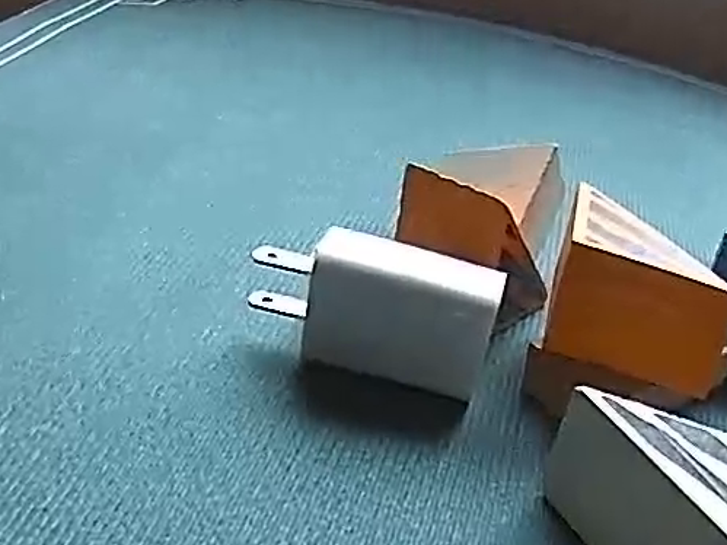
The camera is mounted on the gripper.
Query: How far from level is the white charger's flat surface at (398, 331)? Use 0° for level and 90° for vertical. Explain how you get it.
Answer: Normal (right, down, forward): [-0.20, 0.37, -0.91]
Up: [0.13, -0.87, -0.48]
Result: 85°.
